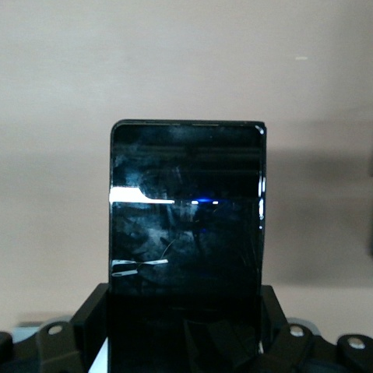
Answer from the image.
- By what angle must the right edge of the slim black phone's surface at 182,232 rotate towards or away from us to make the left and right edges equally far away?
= turn it away from us by 6 degrees
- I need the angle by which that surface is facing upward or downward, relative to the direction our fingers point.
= upward by 4 degrees
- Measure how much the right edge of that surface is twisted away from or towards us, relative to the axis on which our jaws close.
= towards us by 2 degrees
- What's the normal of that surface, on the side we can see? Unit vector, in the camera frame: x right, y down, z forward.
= (-0.09, 0.04, -0.99)
